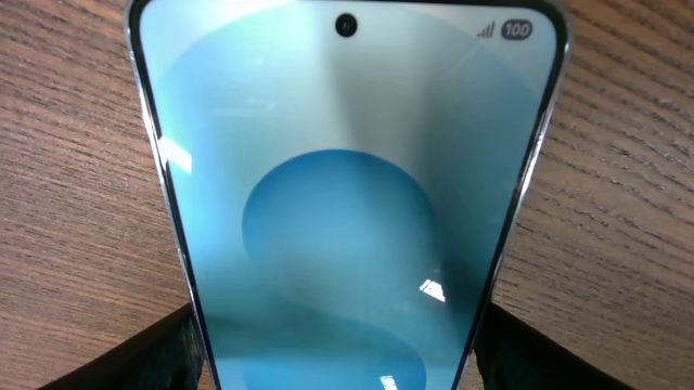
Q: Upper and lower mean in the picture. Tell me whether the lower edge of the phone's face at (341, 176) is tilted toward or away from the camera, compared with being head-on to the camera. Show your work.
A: Normal (right, down, forward): (0.01, 0.43, -0.90)
Result: away from the camera
